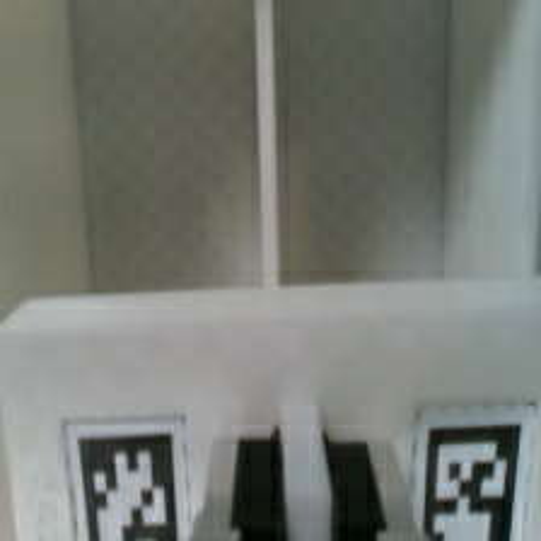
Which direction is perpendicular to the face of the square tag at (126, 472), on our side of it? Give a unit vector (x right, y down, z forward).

[0.03, 0.31, -0.95]

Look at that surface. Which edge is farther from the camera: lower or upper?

Lower.

